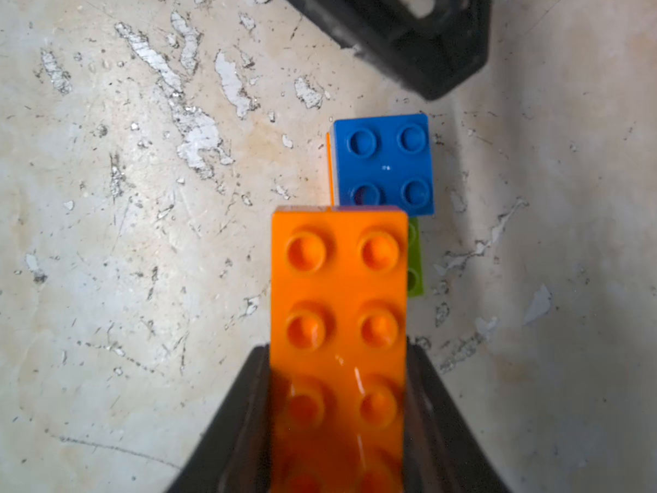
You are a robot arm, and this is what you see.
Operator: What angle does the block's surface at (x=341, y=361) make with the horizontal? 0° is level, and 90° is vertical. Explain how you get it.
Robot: Normal (right, down, forward): [0.05, 0.12, -0.99]
Up: [0.08, 0.20, -0.98]
Result: 4 degrees
